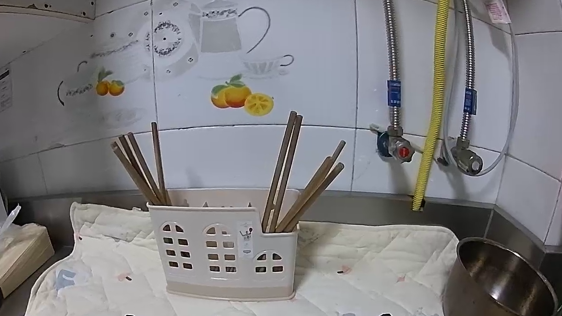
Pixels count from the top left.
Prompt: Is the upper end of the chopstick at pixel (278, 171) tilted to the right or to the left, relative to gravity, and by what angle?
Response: 14 degrees right.

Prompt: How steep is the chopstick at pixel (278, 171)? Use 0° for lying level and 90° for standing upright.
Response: 76 degrees.

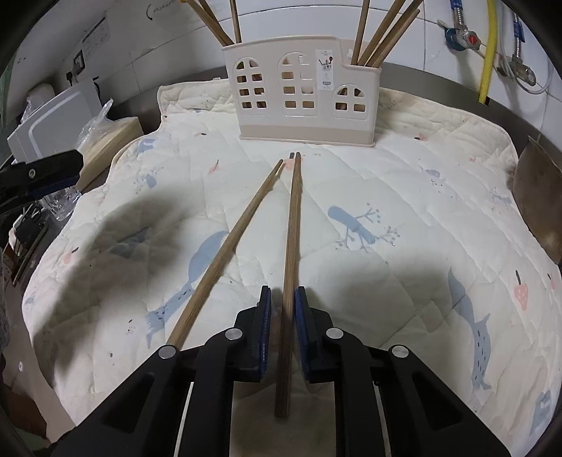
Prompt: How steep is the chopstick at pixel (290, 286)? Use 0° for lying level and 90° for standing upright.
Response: 0 degrees.

